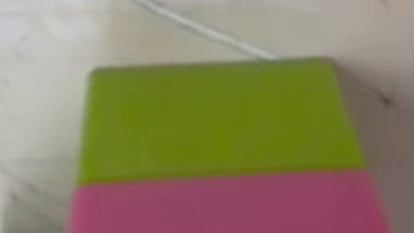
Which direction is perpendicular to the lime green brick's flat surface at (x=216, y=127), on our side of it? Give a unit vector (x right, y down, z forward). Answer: (-0.01, -0.80, -0.60)
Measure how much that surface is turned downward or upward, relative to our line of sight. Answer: Up by 52°
